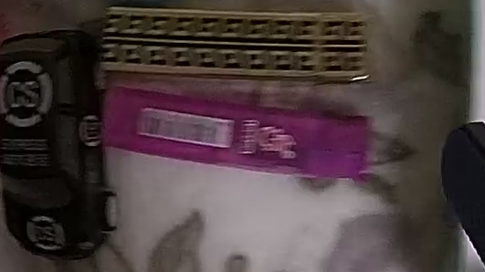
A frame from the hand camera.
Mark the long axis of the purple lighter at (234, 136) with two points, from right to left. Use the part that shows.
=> (368, 152) and (101, 113)
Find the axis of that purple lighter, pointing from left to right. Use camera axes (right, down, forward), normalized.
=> (0.99, 0.15, -0.07)
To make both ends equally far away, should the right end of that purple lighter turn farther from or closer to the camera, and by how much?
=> Turn it 5° farther from the camera
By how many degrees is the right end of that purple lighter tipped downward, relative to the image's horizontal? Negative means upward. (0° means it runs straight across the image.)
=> 8
